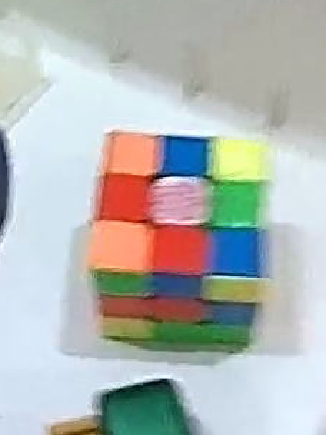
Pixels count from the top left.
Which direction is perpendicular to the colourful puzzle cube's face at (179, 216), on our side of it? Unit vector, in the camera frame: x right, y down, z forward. x=-0.01, y=-0.51, z=-0.86
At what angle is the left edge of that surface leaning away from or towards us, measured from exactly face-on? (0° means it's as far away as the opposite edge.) 0 degrees
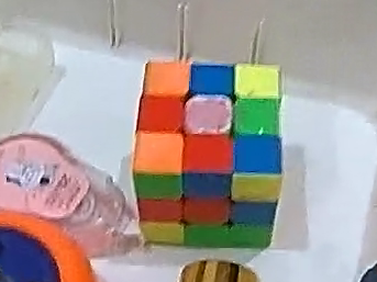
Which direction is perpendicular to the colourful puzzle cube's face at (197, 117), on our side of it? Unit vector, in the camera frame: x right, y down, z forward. x=-0.02, y=-0.60, z=-0.80
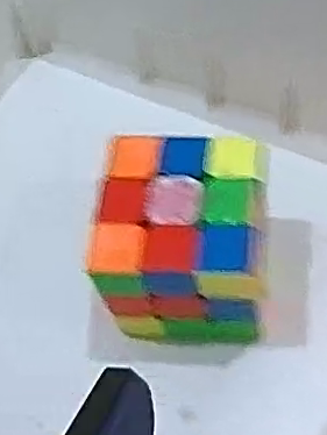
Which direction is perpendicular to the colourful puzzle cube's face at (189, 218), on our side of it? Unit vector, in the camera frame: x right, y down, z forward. x=-0.18, y=-0.53, z=-0.83
